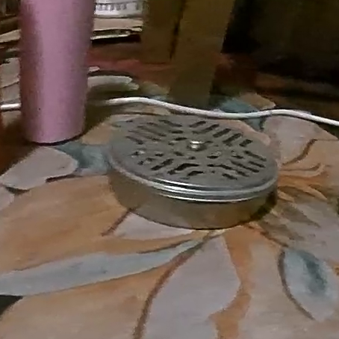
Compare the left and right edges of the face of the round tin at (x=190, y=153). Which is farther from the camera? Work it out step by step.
Normal (right, down, forward): (0.12, -0.86, -0.50)
Result: Right
